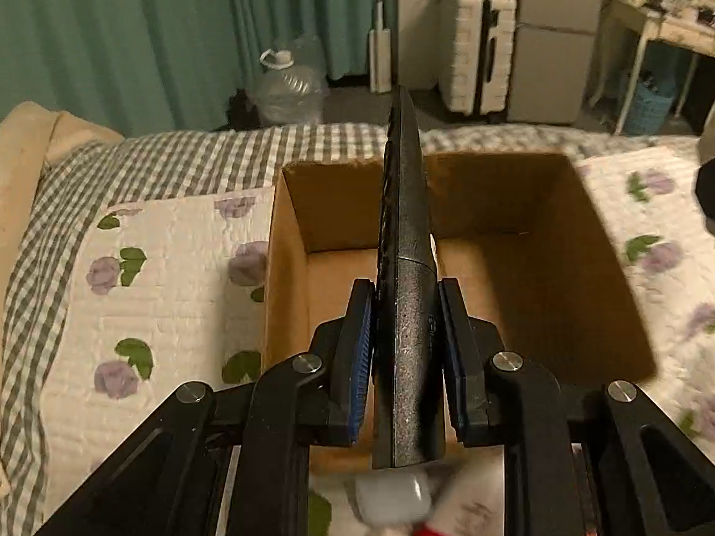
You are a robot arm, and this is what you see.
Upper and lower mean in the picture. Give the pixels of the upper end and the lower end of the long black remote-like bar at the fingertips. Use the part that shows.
(401, 89) and (412, 468)
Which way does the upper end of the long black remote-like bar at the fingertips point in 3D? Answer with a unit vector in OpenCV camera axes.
[0.05, -0.86, 0.51]
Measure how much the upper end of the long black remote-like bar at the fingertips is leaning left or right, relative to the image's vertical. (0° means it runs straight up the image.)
2 deg left.
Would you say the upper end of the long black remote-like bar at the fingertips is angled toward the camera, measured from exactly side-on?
No.
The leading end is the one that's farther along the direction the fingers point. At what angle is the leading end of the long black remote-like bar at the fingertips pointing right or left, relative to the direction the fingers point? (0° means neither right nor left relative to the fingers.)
1 deg left.
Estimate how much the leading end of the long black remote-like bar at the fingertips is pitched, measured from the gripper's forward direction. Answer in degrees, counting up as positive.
33
